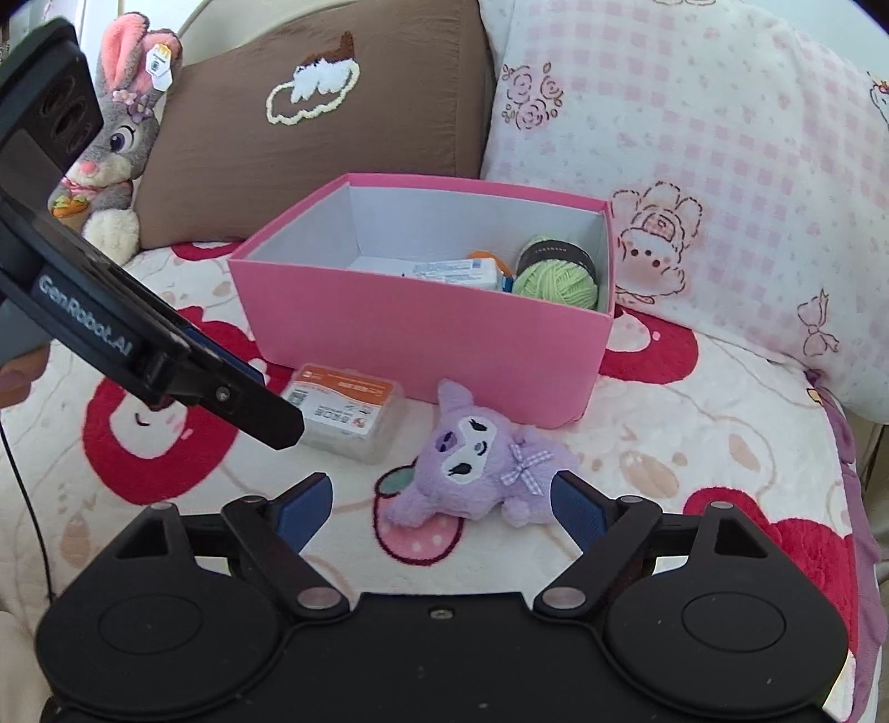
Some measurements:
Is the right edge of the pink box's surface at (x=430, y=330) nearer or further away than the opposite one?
Nearer
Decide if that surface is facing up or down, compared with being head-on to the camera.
Down
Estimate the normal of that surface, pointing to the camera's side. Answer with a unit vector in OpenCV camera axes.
[-0.31, 0.64, -0.70]
